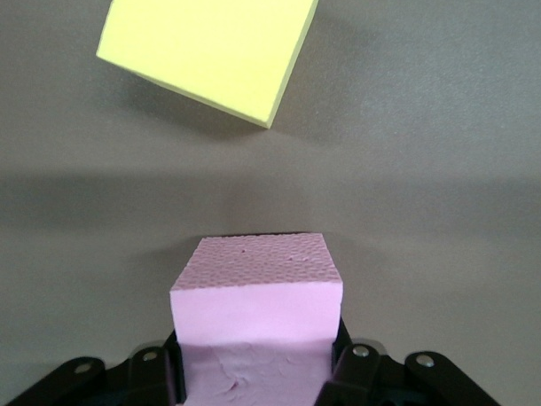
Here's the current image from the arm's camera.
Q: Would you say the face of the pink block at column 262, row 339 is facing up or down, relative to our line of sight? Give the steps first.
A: Normal (right, down, forward): x=0.01, y=0.23, z=-0.97
Result: Down.
